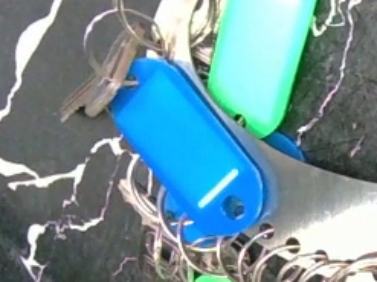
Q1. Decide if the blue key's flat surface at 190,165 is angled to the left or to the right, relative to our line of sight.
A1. Left

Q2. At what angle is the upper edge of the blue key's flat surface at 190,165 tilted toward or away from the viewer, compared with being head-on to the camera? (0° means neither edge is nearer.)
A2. 6 degrees toward

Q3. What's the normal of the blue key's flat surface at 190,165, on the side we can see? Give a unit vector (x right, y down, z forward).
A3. (-0.47, 0.06, -0.88)

